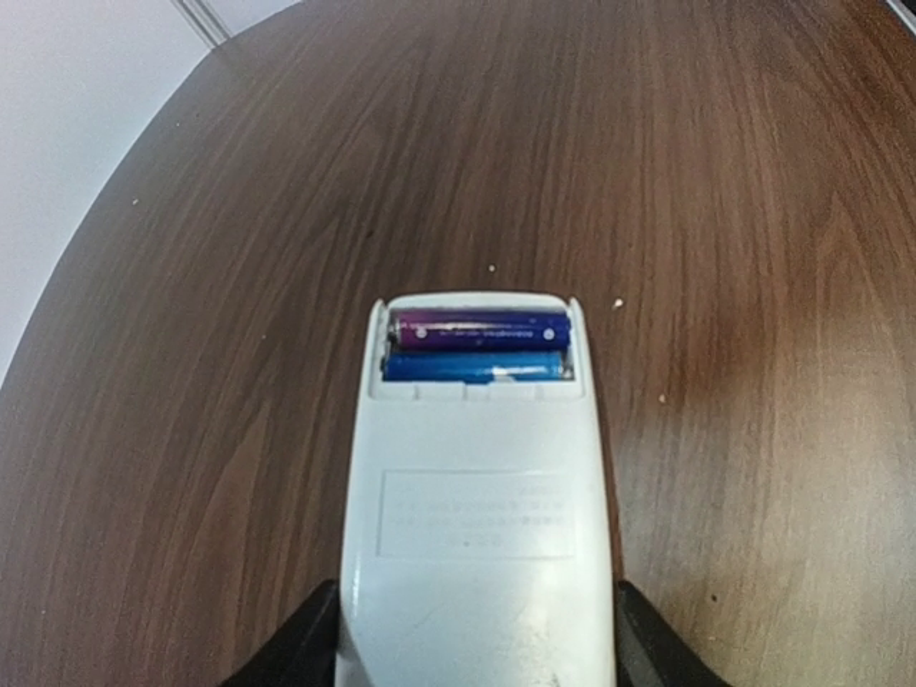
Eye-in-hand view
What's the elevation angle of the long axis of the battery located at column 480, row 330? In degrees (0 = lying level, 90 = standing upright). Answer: 18 degrees
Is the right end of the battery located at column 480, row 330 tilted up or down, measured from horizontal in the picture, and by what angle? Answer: down by 1 degree
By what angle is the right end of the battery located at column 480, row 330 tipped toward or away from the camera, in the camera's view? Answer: toward the camera by 2 degrees
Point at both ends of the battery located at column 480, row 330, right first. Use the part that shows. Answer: column 569, row 331 and column 391, row 329
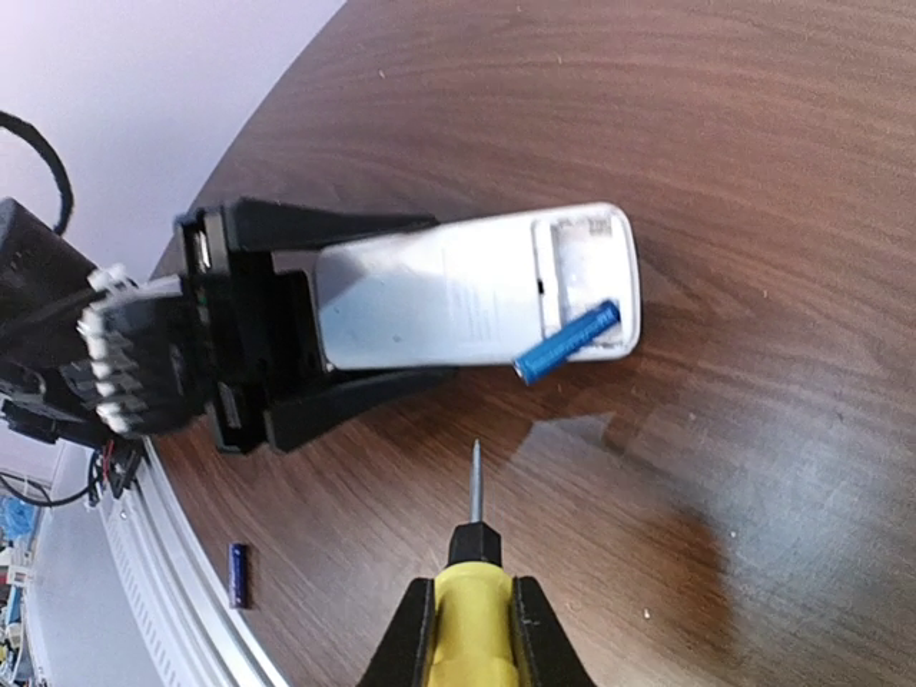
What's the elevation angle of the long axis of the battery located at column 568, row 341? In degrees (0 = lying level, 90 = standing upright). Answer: 18 degrees
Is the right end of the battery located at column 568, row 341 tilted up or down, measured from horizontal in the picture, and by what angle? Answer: up by 36 degrees
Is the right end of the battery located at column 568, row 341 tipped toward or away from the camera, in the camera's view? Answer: away from the camera
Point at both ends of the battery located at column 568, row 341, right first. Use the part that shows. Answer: column 616, row 305 and column 519, row 376
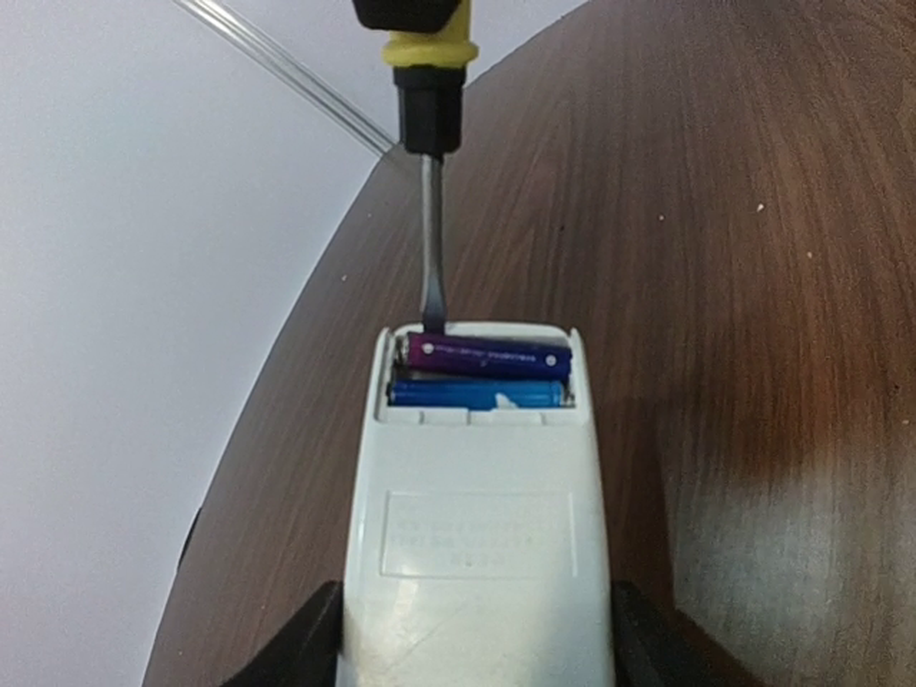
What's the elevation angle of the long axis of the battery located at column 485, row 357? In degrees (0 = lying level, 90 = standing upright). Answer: 49 degrees
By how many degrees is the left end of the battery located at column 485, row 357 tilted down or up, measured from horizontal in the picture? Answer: up by 6 degrees
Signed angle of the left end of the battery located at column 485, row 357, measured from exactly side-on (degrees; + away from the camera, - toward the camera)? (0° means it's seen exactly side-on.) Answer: -3
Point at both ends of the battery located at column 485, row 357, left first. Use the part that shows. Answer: column 400, row 349 and column 570, row 366
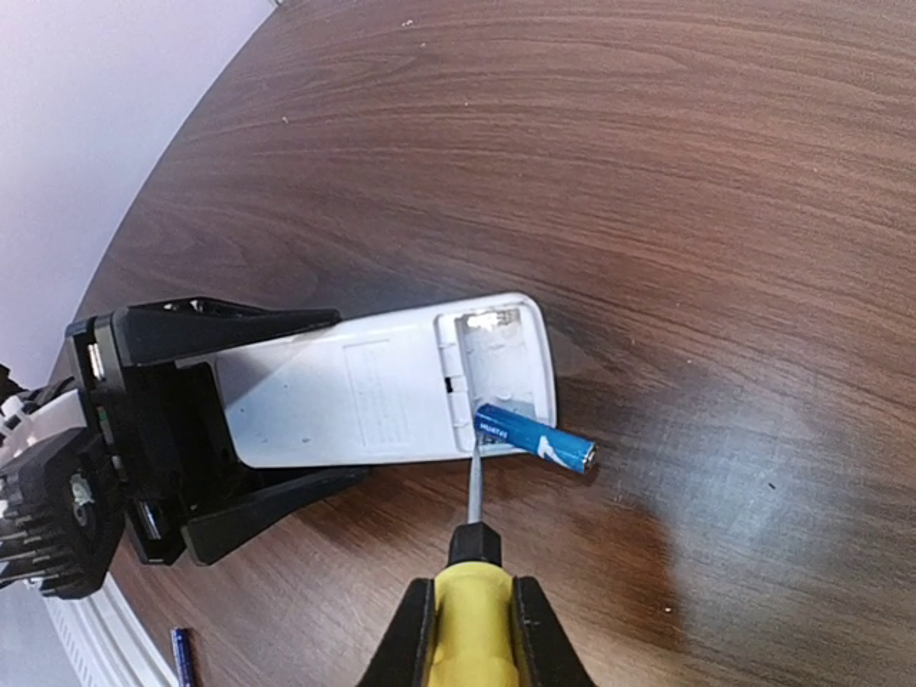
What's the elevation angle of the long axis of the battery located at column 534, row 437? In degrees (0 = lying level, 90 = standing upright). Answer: 1 degree
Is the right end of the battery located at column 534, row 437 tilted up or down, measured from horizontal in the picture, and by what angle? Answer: down by 21 degrees
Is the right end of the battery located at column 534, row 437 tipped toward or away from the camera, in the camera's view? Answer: toward the camera
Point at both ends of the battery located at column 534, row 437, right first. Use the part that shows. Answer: column 593, row 459 and column 475, row 414
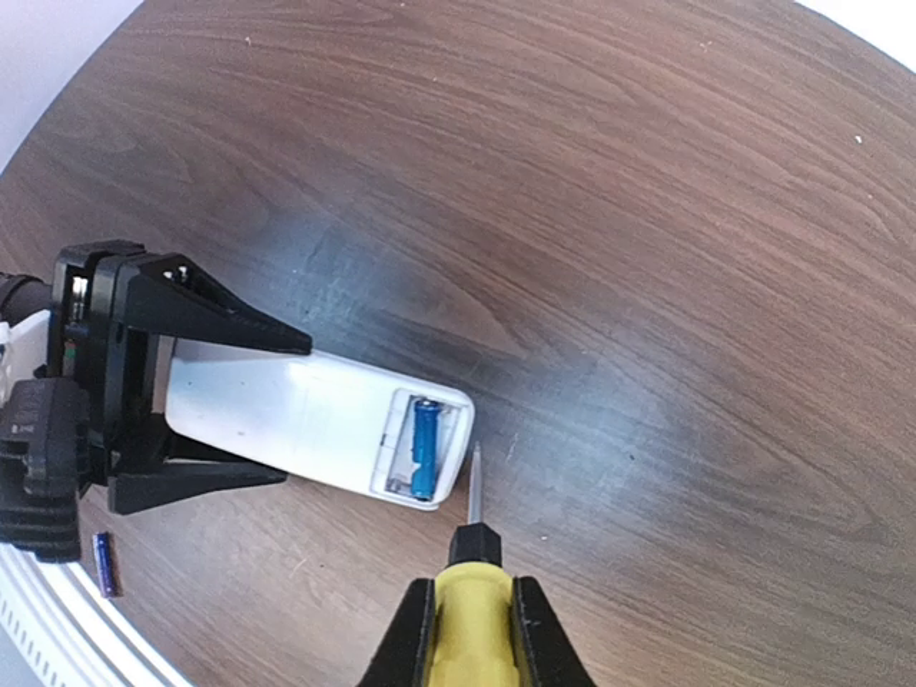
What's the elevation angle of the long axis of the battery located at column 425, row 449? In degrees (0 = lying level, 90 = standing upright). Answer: 24 degrees
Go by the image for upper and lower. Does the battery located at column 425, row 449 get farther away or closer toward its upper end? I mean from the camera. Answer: closer
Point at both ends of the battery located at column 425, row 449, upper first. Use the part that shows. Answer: column 427, row 398 and column 423, row 500
